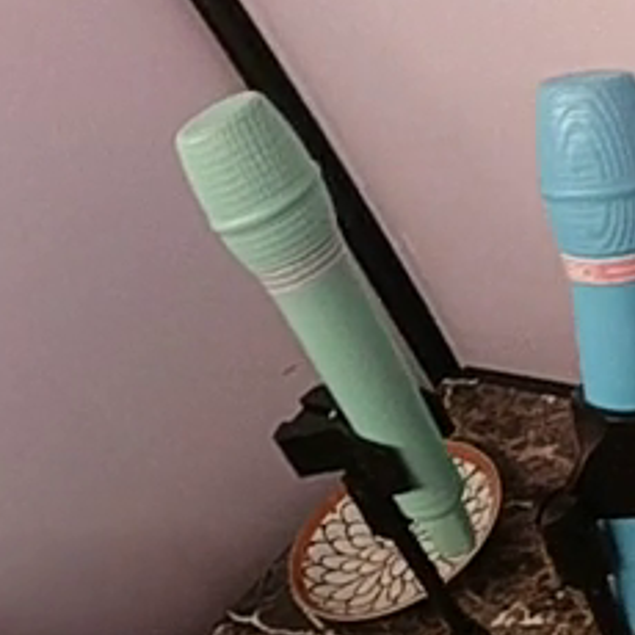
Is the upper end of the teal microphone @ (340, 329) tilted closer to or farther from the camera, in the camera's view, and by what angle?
Closer by 31 degrees.
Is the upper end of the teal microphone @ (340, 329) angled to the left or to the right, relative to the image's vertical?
Left.
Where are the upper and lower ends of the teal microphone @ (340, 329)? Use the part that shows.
(204, 110) and (471, 551)
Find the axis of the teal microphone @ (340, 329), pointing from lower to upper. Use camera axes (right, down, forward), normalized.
x=-0.46, y=-0.76, z=-0.46
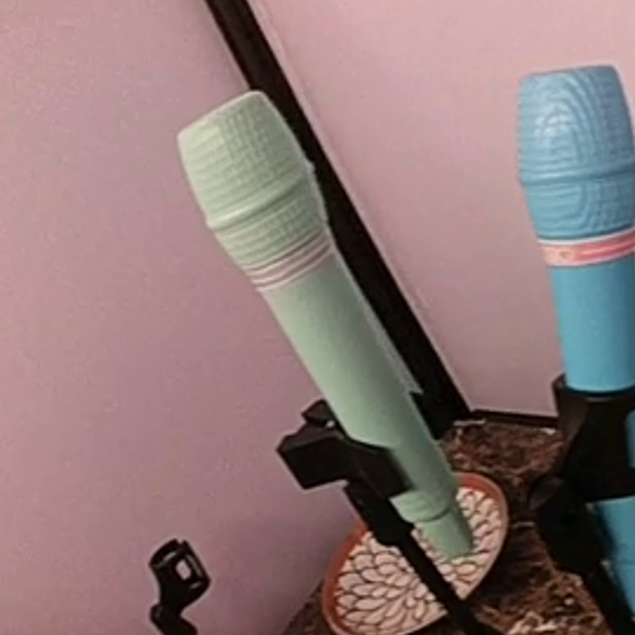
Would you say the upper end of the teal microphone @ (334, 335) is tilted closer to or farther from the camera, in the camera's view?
Closer.
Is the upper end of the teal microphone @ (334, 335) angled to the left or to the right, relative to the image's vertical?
Left.
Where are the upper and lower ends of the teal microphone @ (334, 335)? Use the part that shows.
(212, 112) and (470, 550)
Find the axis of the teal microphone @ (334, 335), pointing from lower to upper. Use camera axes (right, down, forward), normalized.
x=-0.49, y=-0.79, z=-0.36
